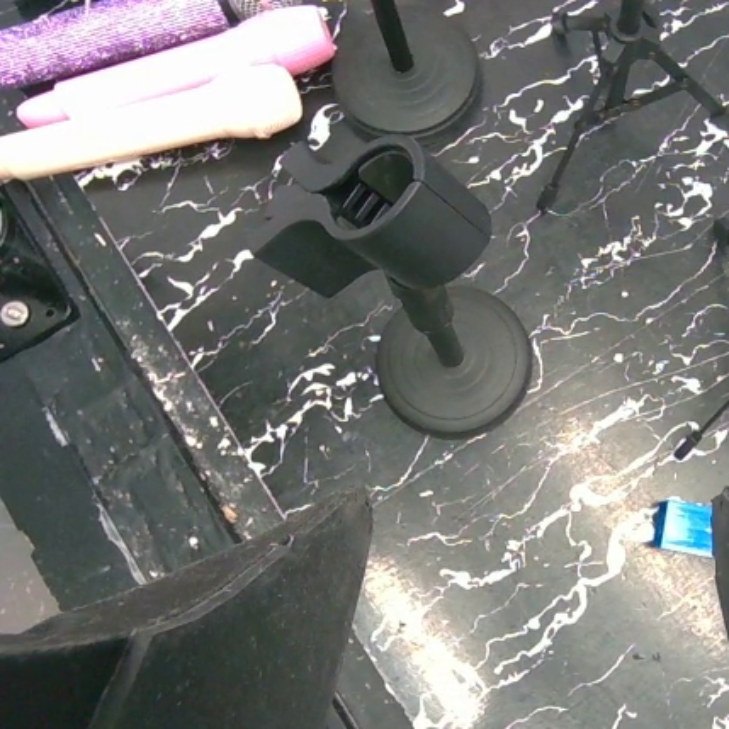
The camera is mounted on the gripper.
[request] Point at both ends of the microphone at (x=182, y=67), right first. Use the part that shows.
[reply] (x=328, y=25) and (x=16, y=113)
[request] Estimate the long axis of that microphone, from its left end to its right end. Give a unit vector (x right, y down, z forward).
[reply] x=0.93, y=-0.28, z=-0.23
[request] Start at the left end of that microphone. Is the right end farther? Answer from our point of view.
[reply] No
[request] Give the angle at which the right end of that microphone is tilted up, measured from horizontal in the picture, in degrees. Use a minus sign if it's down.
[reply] 16
